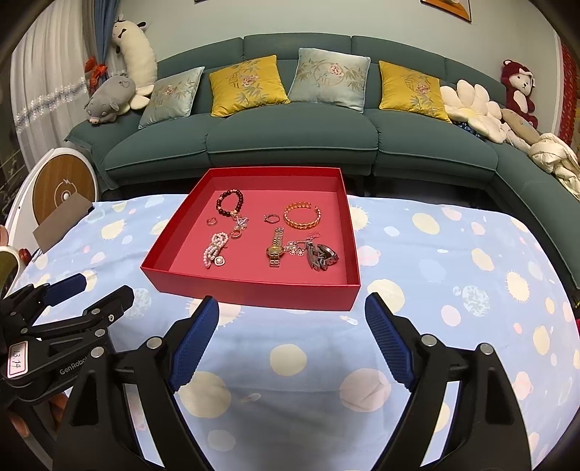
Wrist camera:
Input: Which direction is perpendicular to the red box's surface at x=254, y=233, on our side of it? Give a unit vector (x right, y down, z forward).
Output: [-0.03, -0.72, -0.69]
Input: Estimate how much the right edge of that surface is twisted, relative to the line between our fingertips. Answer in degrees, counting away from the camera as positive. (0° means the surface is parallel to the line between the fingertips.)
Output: -2
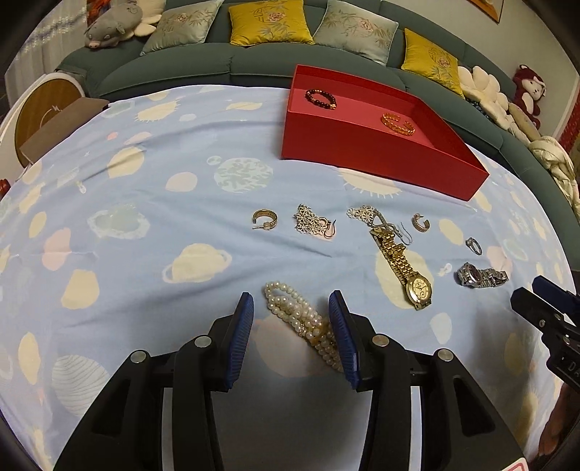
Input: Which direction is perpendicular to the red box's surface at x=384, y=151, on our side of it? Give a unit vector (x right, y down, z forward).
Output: [-0.06, 0.82, -0.56]
